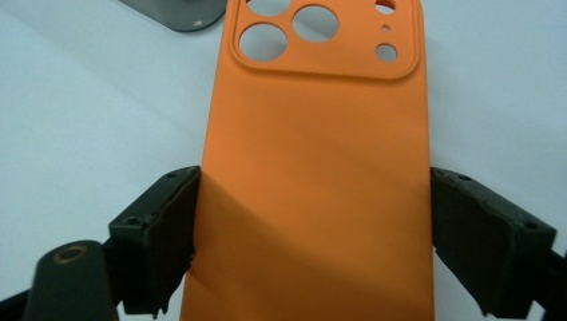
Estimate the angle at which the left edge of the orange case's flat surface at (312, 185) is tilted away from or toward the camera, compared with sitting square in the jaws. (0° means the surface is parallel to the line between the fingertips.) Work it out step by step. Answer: Normal (right, down, forward): [-0.02, -0.19, -0.98]
Line between the fingertips: [1.00, 0.01, 0.01]
Result: 2° away from the camera
